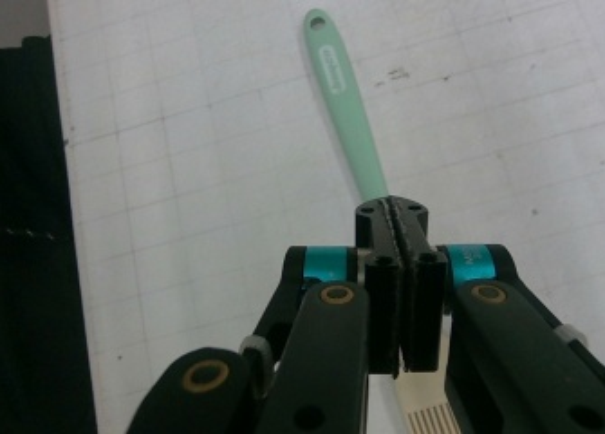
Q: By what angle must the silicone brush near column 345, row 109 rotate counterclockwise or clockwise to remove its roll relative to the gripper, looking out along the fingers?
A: Turn it CW by 19 degrees.
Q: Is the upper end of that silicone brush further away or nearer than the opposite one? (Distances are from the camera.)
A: Further away.
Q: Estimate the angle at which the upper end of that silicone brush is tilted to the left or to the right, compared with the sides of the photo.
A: Left by 18 degrees.
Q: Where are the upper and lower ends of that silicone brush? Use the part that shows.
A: column 313, row 9 and column 375, row 198
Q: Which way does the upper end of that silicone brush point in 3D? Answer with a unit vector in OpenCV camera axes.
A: [-0.26, -0.94, 0.22]
